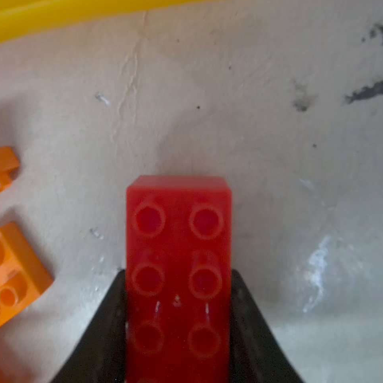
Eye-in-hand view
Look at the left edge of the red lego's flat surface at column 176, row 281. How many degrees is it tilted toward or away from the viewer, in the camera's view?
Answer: Away by 4°.
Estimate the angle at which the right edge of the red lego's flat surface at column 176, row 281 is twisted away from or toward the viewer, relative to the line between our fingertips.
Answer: Toward by 4°.
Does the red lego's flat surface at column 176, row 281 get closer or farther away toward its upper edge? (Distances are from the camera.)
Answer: Closer.
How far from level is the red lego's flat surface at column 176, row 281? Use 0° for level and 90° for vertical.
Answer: 7°.
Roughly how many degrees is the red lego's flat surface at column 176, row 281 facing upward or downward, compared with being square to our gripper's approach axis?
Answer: Up by 29°.
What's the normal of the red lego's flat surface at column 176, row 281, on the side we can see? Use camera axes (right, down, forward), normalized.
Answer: (-0.01, 0.13, -0.99)
